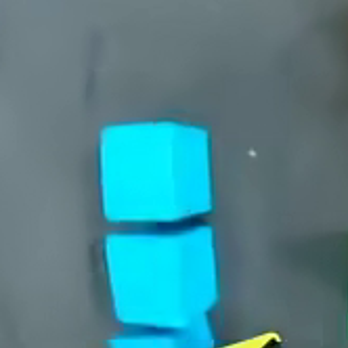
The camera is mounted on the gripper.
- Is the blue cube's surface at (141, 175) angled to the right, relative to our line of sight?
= no
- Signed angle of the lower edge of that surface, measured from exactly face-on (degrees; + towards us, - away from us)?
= -2
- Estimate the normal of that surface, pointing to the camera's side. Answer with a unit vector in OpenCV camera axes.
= (-0.48, 0.03, -0.88)
